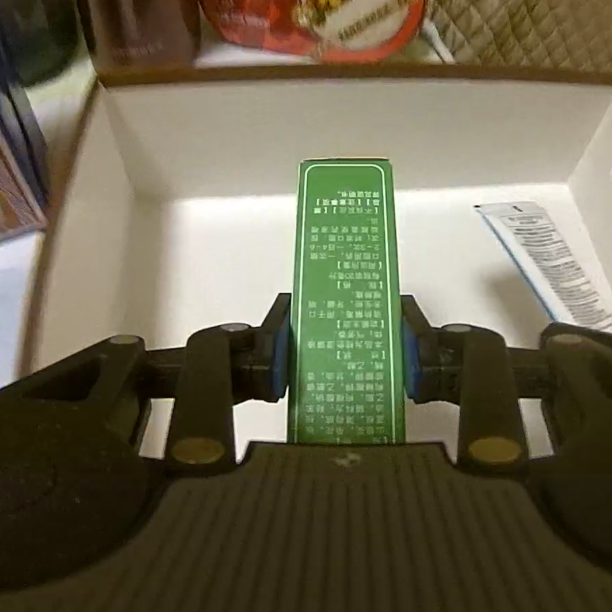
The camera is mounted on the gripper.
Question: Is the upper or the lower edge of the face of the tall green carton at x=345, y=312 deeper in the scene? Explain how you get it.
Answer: Normal (right, down, forward): x=-0.10, y=-0.33, z=-0.94
Result: upper

